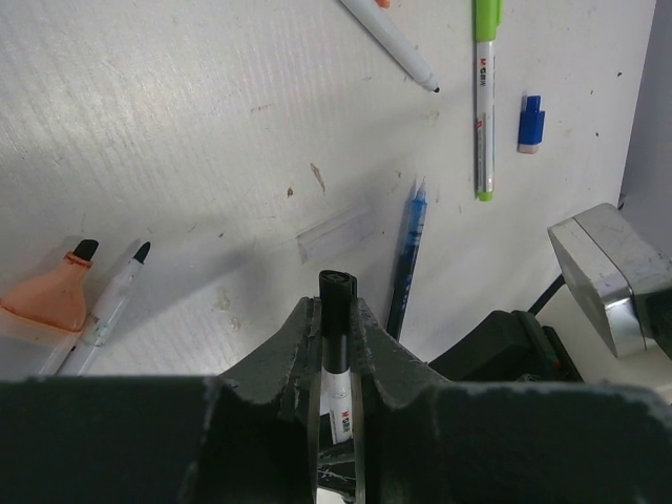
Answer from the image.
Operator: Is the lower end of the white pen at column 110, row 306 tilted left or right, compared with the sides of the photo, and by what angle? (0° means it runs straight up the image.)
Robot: Left by 29°.
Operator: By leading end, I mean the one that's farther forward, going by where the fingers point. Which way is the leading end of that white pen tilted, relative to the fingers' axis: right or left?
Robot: Right.
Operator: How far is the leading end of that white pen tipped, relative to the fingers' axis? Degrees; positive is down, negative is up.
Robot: -28
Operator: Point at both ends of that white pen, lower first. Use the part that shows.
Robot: column 70, row 378 and column 147, row 241
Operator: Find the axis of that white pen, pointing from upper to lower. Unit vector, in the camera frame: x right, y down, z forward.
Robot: (-0.42, 0.89, -0.20)
